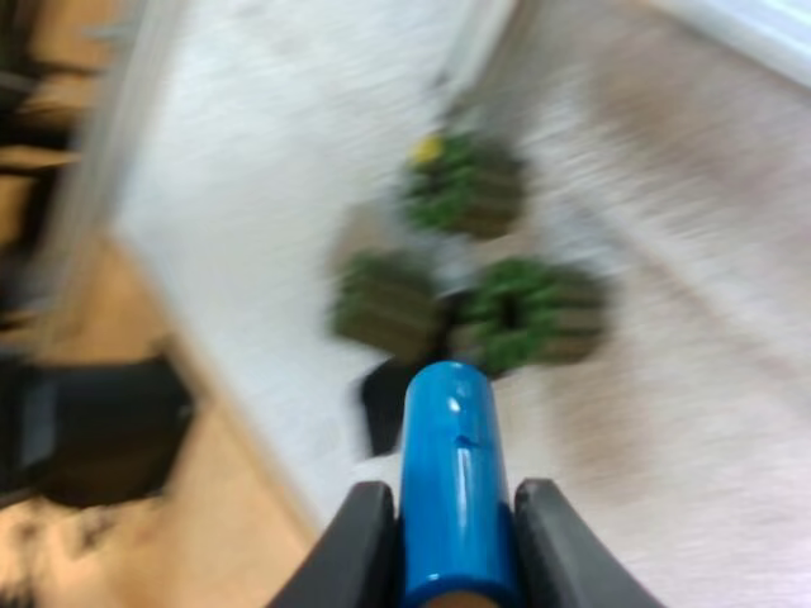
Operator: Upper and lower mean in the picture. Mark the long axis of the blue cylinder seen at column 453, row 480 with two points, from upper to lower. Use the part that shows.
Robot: column 447, row 361 and column 458, row 607
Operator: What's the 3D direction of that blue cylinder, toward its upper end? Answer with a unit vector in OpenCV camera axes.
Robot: x=0.03, y=-0.40, z=0.92
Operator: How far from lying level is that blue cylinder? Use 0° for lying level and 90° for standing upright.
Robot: 39 degrees.
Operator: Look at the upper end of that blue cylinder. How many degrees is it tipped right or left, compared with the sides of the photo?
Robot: Left by 3 degrees.
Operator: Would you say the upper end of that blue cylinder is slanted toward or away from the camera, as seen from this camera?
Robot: Away.
